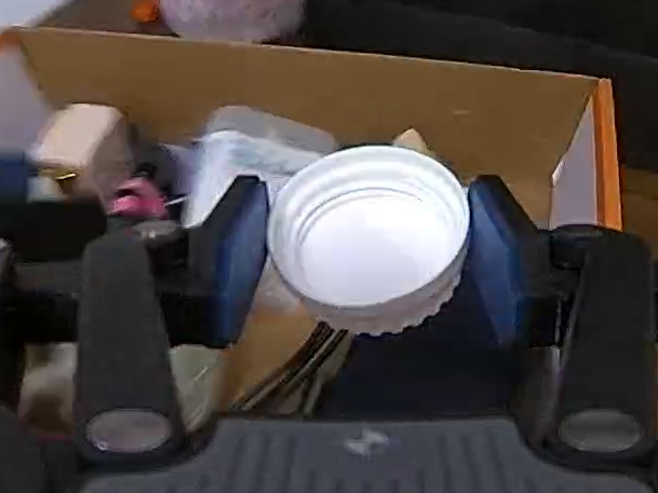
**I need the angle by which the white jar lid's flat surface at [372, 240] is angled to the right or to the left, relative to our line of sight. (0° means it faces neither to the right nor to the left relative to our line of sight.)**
7 deg to the left

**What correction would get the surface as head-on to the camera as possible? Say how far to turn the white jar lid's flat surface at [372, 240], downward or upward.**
Turn it 27 deg downward

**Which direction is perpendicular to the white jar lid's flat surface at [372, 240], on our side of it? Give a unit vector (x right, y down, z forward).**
(-0.15, -0.44, -0.88)

